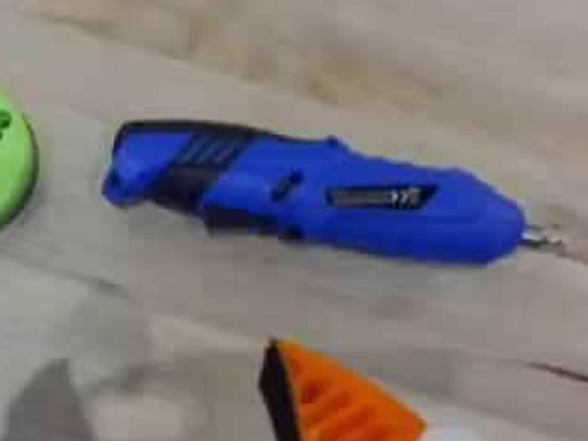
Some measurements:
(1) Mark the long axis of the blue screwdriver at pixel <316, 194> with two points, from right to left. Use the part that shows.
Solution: <563, 245> and <110, 152>
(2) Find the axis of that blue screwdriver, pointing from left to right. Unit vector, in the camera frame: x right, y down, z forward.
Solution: x=0.96, y=0.23, z=0.19
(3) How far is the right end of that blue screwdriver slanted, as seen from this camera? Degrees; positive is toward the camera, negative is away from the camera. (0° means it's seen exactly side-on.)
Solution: -13
